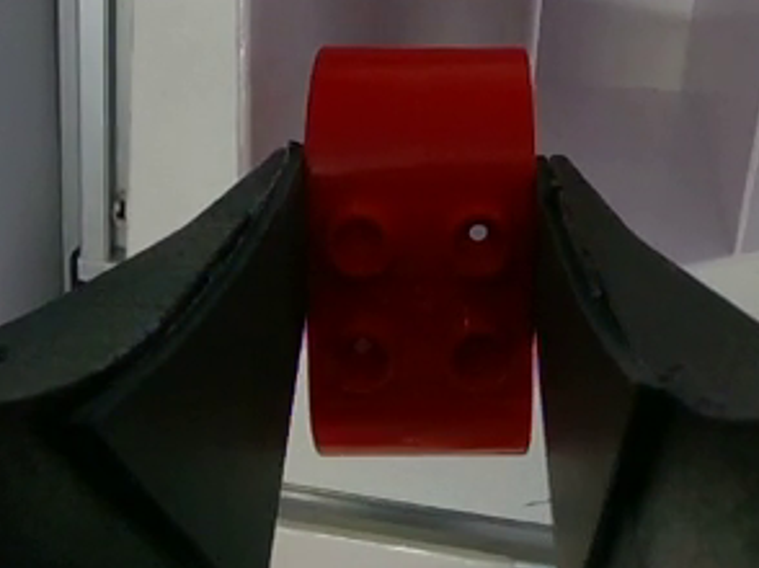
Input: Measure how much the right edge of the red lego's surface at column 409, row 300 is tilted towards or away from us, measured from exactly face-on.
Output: 4 degrees towards.
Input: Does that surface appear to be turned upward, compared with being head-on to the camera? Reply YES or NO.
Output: NO
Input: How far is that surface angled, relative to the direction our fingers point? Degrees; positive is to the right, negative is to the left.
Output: 0
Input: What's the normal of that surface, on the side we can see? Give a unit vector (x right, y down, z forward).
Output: [-0.09, 0.34, -0.94]
